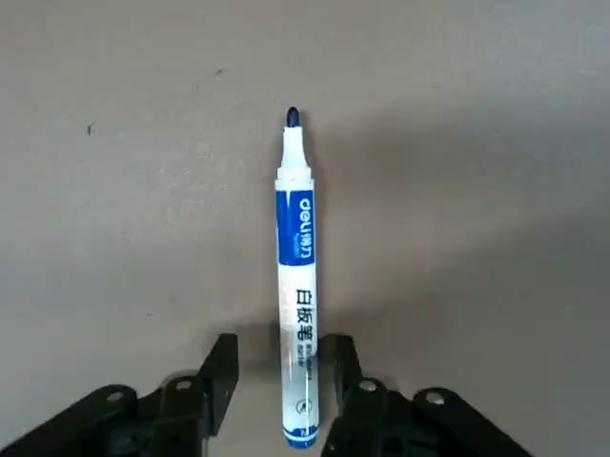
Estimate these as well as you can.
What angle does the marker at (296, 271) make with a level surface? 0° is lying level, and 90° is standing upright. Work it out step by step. Ends: upper (292, 108); lower (301, 448)
Axis, lower to upper (right, down, forward): [-0.02, -0.99, -0.15]
Up: [-0.07, 0.15, -0.99]
Result: 0°
